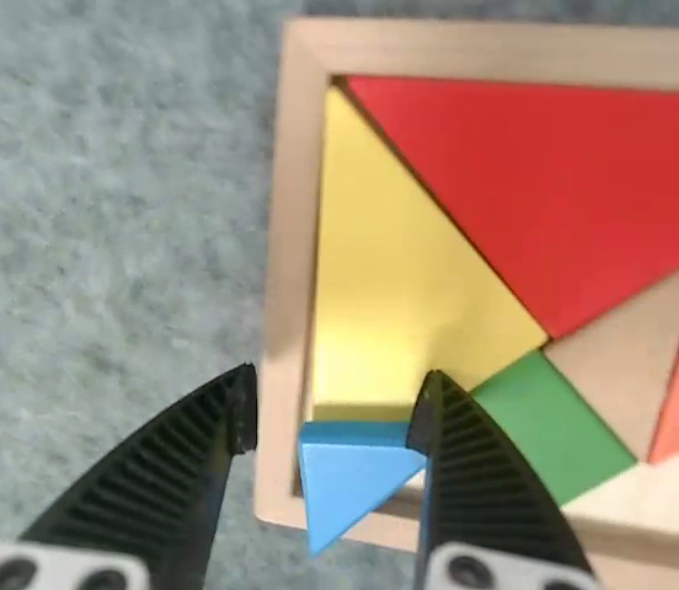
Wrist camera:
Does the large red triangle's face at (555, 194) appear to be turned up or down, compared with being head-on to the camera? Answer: down
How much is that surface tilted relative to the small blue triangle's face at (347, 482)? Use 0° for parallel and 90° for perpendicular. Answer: 3 deg
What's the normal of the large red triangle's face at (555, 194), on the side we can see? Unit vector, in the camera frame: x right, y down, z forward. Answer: x=-0.16, y=0.30, z=-0.94
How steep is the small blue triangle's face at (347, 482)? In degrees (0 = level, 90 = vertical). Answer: 3 deg
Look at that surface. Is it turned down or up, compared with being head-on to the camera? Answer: down
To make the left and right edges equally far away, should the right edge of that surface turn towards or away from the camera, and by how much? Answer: turn it away from the camera by 7 deg
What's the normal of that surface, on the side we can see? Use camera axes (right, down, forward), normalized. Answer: x=-0.10, y=0.31, z=-0.95
